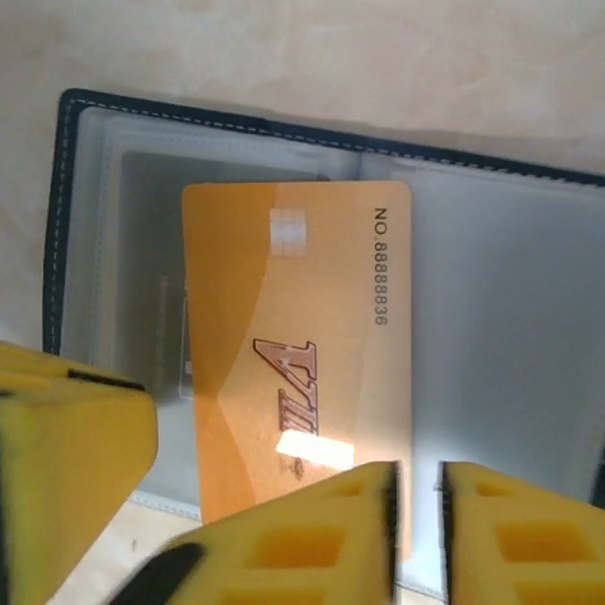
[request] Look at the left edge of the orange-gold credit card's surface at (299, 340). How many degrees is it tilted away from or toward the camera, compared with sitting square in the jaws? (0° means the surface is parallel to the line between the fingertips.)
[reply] 13° away
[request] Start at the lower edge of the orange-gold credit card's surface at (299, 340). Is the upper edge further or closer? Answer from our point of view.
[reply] closer
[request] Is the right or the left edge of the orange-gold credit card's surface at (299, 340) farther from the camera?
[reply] left
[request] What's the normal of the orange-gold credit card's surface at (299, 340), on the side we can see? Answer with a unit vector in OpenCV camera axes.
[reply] (-0.42, 0.15, -0.89)
